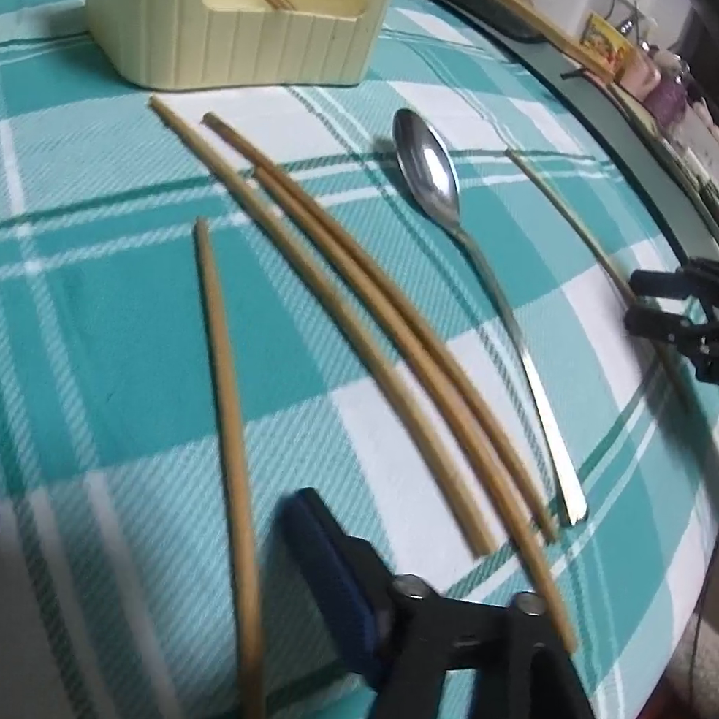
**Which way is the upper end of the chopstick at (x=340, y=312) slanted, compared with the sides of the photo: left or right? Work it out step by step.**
Ends: upper (x=149, y=99); lower (x=486, y=556)
Result: left

